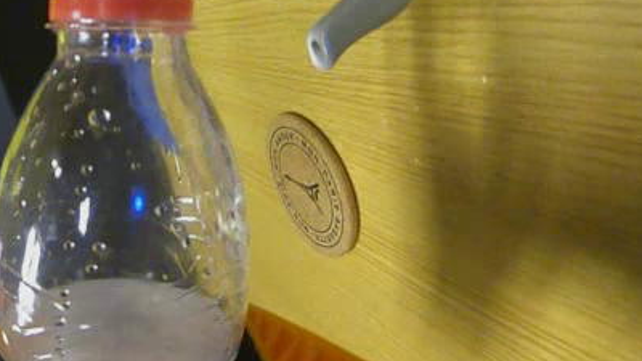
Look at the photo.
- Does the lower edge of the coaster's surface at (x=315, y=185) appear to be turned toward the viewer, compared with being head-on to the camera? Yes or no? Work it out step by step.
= Normal (right, down, forward): [-0.84, 0.36, -0.41]
Result: no
